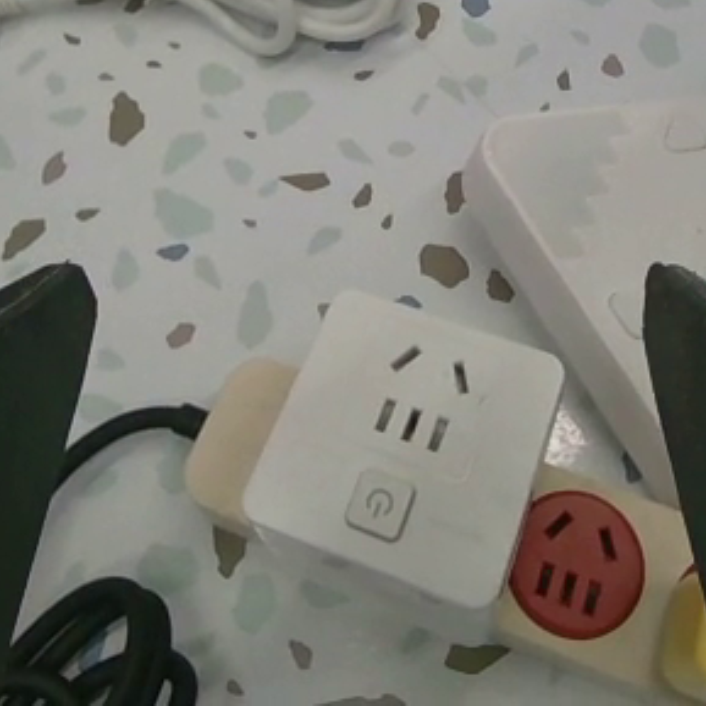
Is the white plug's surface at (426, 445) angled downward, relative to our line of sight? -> nope
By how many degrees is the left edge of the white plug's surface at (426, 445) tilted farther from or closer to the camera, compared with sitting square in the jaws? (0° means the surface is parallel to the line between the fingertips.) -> farther by 3 degrees
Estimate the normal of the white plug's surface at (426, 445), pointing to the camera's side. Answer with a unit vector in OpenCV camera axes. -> [-0.09, -0.35, -0.93]
